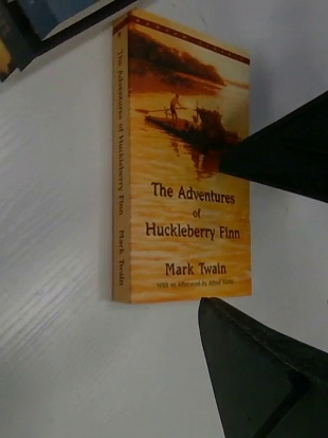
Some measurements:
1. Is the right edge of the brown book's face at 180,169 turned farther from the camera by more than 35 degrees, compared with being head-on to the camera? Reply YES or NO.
YES
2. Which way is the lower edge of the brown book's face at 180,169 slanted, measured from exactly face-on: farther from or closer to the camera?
closer
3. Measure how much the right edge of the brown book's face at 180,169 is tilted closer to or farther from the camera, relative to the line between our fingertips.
32 degrees farther
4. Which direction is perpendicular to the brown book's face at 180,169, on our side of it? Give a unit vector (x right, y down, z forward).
x=0.65, y=-0.08, z=-0.75
